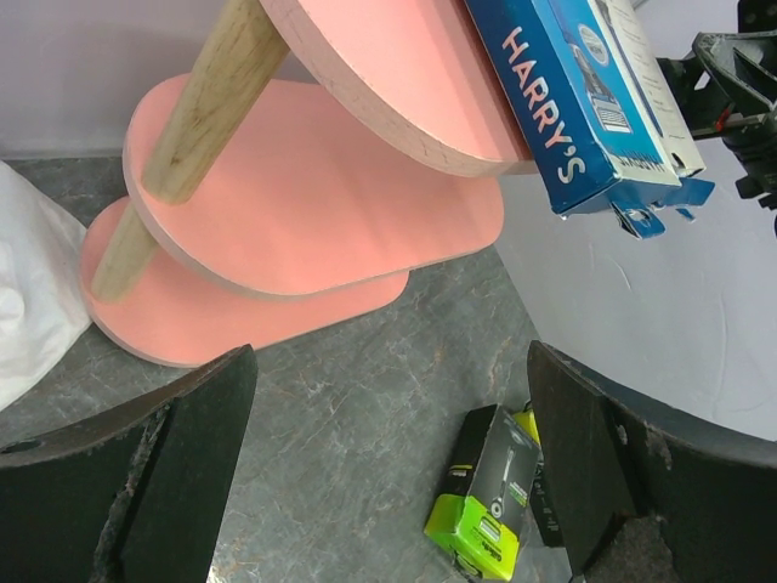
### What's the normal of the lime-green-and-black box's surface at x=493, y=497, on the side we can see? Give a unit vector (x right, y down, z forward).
x=0.61, y=-0.36, z=-0.71

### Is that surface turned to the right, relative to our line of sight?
yes

